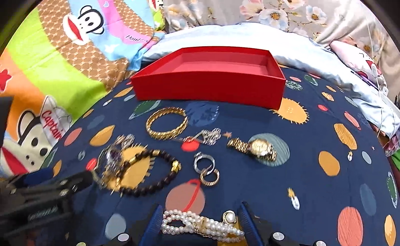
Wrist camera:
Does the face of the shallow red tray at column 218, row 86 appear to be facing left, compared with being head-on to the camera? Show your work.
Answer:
Normal (right, down, forward): (-0.27, 0.63, -0.73)
Result: yes
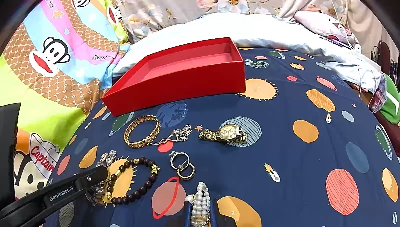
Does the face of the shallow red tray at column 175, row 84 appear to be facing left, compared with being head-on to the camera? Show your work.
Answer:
Normal (right, down, forward): (-0.07, 0.64, -0.77)
Result: yes
